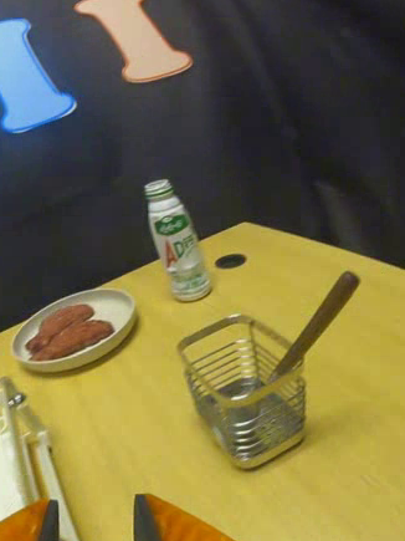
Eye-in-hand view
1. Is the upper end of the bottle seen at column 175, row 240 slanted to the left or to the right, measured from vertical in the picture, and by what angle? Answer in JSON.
{"direction": "left", "degrees": 18}
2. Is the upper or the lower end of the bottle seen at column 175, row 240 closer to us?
The upper end
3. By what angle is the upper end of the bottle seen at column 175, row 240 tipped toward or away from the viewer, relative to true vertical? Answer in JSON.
{"direction": "away", "degrees": 4}
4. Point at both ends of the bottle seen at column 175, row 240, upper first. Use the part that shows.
column 155, row 180 and column 194, row 300
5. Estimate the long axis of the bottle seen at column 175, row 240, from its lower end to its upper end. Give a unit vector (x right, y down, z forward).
[-0.22, -0.92, -0.31]
